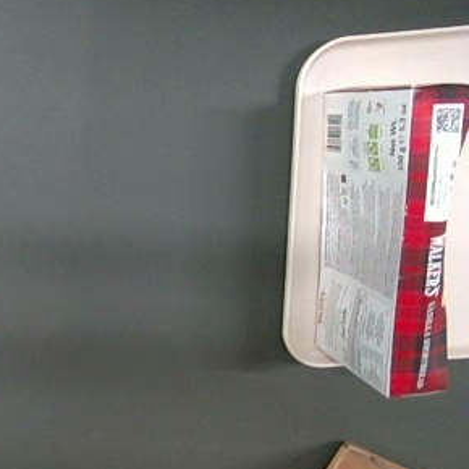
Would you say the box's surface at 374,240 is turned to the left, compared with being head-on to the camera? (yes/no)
yes
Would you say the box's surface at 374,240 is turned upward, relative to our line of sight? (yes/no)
no
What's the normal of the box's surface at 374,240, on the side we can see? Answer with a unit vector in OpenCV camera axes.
x=-0.94, y=0.10, z=-0.33
